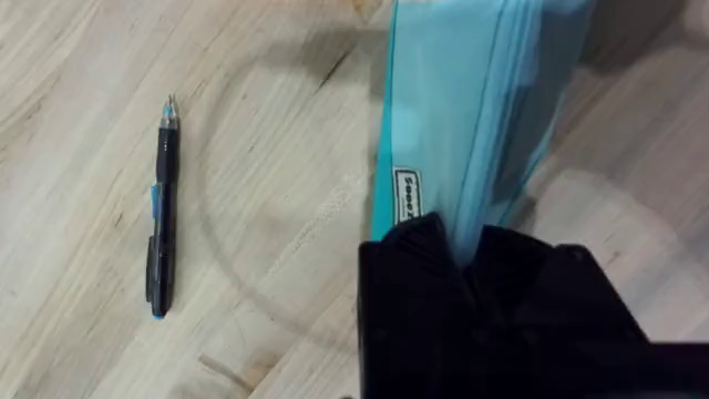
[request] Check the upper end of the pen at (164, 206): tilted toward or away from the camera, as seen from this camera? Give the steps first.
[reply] Ends: upper (171, 95); lower (157, 318)
Axis, lower to upper (right, down, forward): x=0.14, y=-0.98, z=-0.16
Result: Toward the camera.
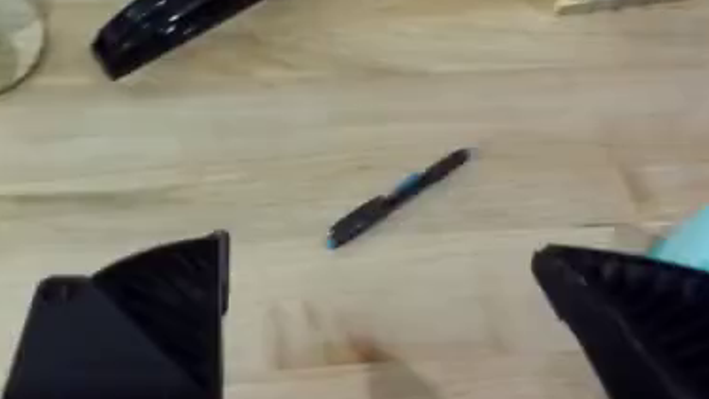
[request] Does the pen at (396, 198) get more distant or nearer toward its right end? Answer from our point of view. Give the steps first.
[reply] Ends: right (471, 151); left (325, 242)
Axis, left to right (right, down, forward): x=0.80, y=-0.50, z=0.35
Result: More distant.
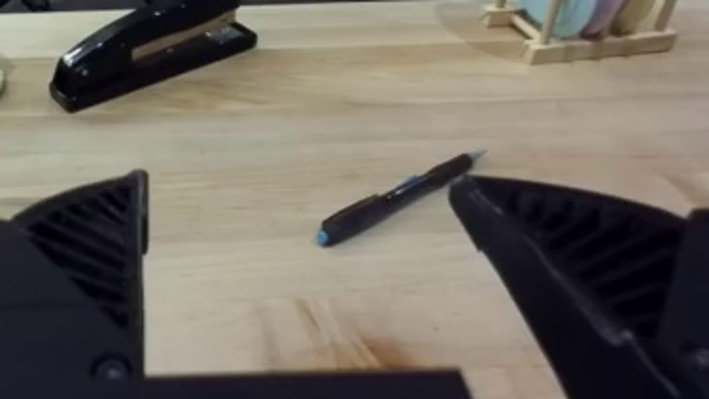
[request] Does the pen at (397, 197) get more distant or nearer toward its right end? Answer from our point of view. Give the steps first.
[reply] Ends: right (484, 152); left (316, 239)
Axis, left to right (right, down, forward): x=0.70, y=-0.37, z=0.60
Result: More distant.
